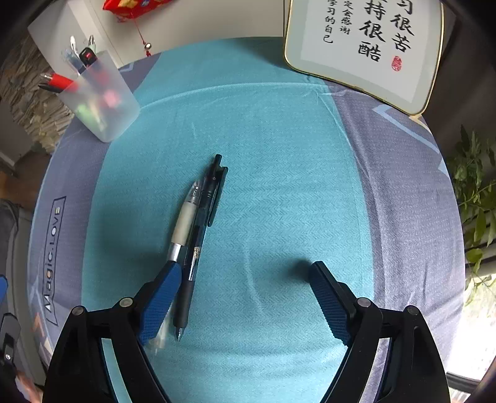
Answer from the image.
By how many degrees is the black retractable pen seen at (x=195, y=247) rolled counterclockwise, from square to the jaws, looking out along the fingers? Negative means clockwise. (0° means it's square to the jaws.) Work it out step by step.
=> Ends: upper (x=221, y=155); lower (x=176, y=340)
Axis, lower to upper (right, down, forward): (0.20, -0.92, 0.35)
Fingers: (-0.01, -0.20, 0.98)
Result: -13
